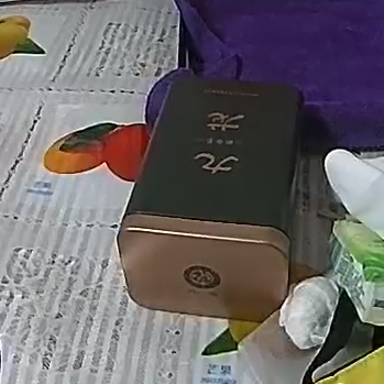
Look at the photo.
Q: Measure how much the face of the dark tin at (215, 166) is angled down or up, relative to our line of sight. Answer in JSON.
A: {"direction": "up", "degrees": 46}
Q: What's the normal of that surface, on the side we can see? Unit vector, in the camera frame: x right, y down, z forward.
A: [-0.06, -0.70, -0.71]
